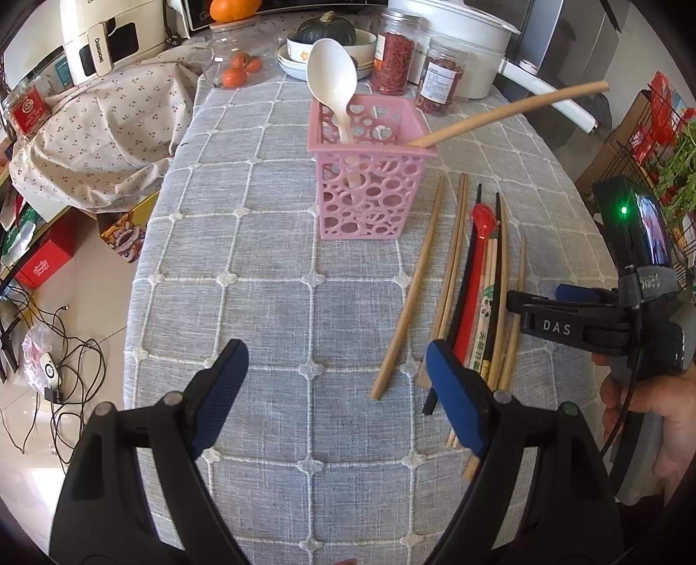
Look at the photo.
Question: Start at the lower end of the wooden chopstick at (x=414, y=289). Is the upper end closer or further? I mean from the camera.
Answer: further

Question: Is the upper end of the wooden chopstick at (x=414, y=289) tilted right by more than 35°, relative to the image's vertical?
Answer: no

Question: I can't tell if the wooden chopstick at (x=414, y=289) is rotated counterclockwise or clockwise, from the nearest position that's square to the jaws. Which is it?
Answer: clockwise

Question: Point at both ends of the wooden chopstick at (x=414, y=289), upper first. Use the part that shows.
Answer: (x=443, y=175) and (x=374, y=400)

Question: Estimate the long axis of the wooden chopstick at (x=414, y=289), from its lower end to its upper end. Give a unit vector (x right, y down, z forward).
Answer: x=0.37, y=-0.83, z=0.41

